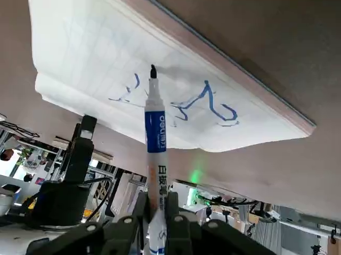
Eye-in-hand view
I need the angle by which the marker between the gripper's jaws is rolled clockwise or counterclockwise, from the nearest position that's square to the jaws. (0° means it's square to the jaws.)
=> 1° CCW
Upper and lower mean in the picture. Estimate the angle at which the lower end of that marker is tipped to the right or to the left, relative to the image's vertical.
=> 2° right
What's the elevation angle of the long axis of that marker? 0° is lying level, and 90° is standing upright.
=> 61°
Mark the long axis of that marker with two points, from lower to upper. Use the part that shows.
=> column 160, row 254 and column 153, row 65
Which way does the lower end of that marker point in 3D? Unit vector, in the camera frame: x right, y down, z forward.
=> (0.03, 1.00, 0.06)
